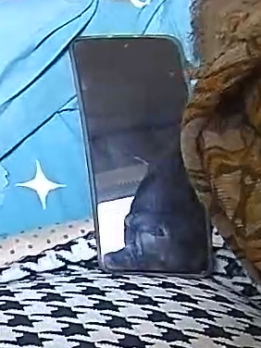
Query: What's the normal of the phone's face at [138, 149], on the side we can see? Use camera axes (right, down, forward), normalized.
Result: (0.03, -0.17, -0.99)
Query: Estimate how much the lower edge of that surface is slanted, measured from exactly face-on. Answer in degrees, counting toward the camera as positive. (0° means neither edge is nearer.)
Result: 12
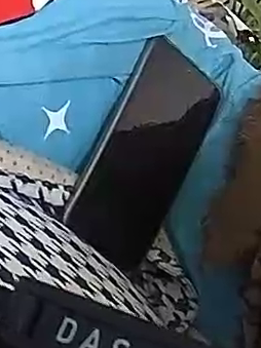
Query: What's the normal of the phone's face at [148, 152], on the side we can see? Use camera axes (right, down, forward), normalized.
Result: (0.52, 0.08, -0.85)
